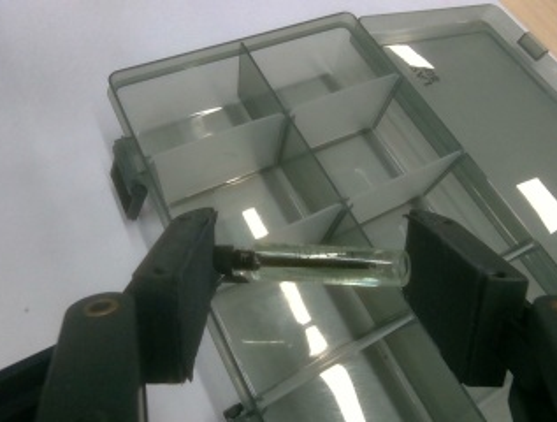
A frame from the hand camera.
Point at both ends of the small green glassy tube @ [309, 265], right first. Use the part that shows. [408, 268] and [214, 262]
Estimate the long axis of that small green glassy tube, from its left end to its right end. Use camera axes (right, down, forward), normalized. x=1.00, y=0.02, z=-0.08
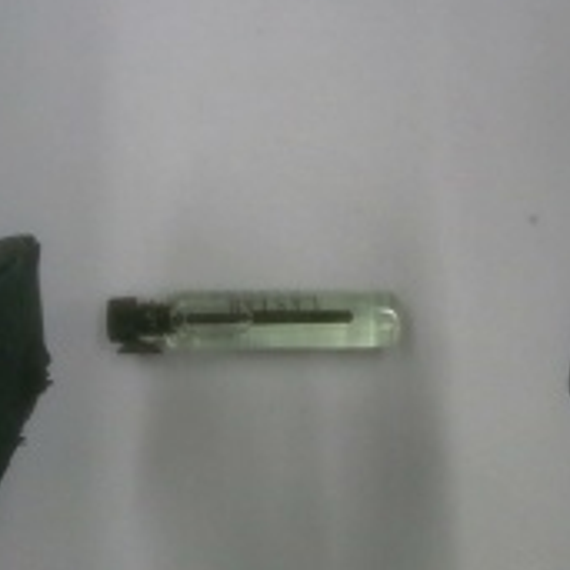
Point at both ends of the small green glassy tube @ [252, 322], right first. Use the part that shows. [397, 318] and [108, 325]
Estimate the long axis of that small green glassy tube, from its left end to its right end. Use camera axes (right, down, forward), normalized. x=0.99, y=-0.02, z=0.15
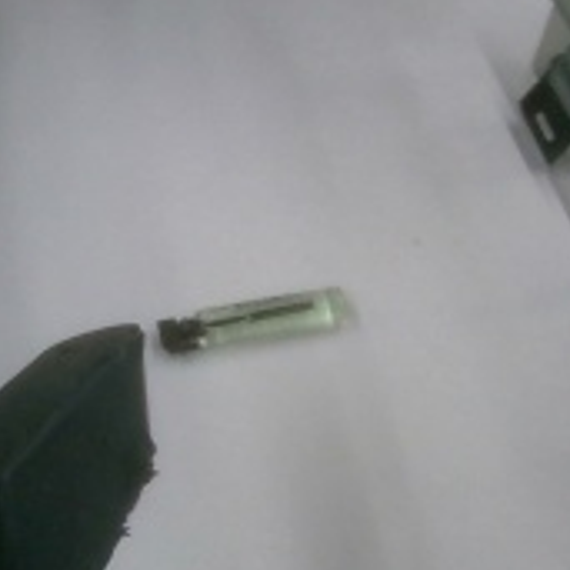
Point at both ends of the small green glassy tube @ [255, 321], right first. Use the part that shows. [348, 305] and [160, 336]
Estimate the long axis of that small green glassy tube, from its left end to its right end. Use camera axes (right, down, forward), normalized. x=0.97, y=-0.15, z=0.18
